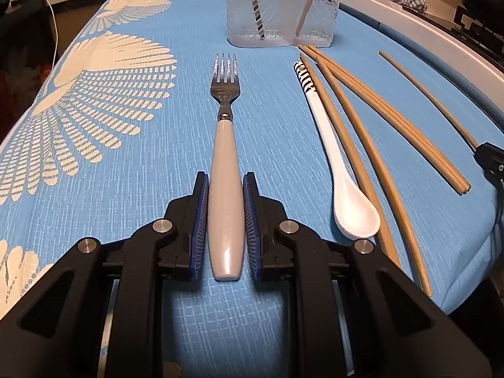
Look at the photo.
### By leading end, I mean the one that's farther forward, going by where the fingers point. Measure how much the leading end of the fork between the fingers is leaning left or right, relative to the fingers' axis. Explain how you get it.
Ends: upper column 225, row 54; lower column 226, row 281
Axis, lower to upper (right, down, forward): x=-0.08, y=-0.80, z=0.60
Fingers: x=-0.10, y=-0.53, z=0.84
Result: 0°.

